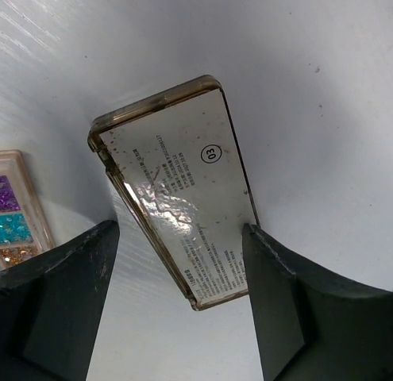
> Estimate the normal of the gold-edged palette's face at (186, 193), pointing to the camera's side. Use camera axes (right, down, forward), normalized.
[0.18, 0.59, -0.79]
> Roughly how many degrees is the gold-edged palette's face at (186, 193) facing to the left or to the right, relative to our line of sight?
to the right by 11 deg
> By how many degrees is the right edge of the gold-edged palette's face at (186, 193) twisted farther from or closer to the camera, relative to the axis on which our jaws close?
farther from the camera by 10 deg
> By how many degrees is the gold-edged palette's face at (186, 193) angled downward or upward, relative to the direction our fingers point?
upward by 13 deg
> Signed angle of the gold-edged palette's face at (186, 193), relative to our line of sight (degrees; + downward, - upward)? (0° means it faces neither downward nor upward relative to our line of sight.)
37
